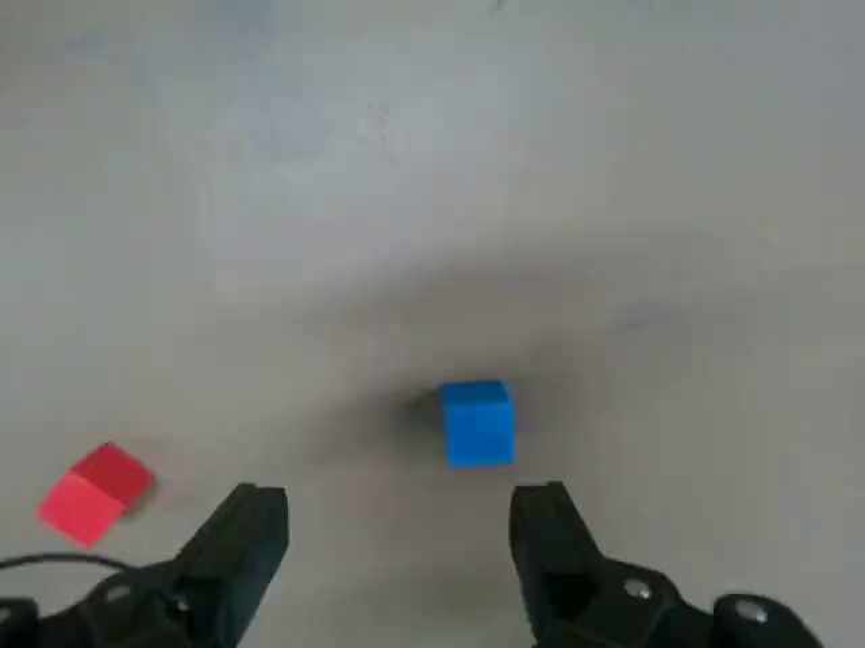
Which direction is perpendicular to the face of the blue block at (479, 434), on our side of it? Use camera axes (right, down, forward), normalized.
(0.02, 0.18, -0.98)

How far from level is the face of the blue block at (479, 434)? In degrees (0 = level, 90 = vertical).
3 degrees.

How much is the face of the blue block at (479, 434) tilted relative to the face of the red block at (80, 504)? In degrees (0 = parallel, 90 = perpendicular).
2 degrees.

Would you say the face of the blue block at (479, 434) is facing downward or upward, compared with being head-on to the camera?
Down.

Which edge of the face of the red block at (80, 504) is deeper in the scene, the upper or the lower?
Lower.

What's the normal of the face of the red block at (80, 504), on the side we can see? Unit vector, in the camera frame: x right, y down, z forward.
(0.05, 0.20, -0.98)

